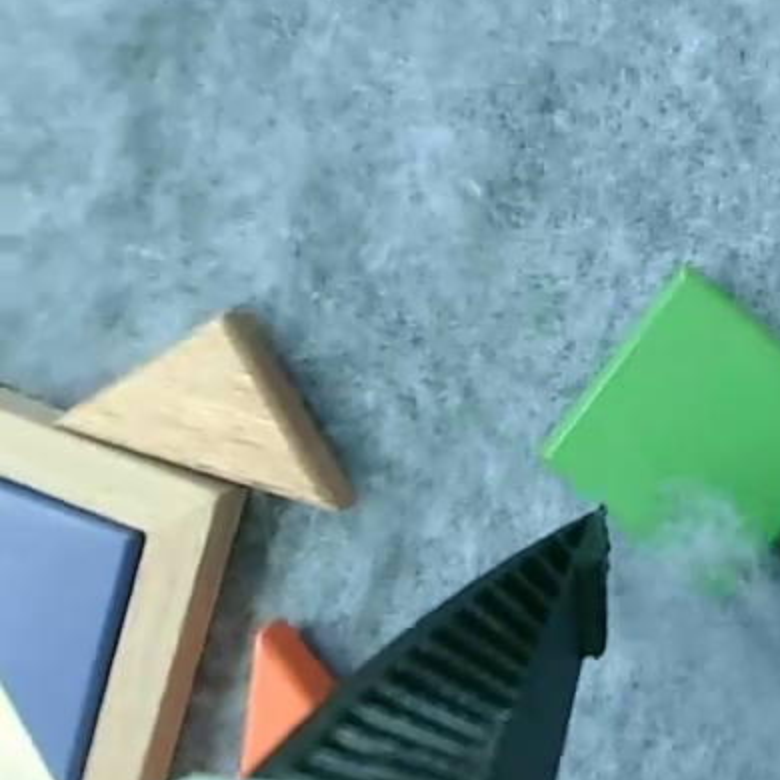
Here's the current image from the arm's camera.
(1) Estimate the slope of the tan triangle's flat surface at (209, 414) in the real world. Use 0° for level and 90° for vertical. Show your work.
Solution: Normal (right, down, forward): (-0.40, 0.17, -0.90)
Up: (-0.36, 0.16, -0.92)
Result: 3°
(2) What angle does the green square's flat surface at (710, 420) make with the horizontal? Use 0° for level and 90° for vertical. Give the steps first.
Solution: Normal (right, down, forward): (-0.38, 0.13, -0.92)
Up: (-0.36, 0.16, -0.92)
Result: 2°
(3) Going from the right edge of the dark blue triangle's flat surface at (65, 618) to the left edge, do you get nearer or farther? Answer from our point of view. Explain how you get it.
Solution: Normal (right, down, forward): (-0.40, 0.12, -0.91)
Result: farther
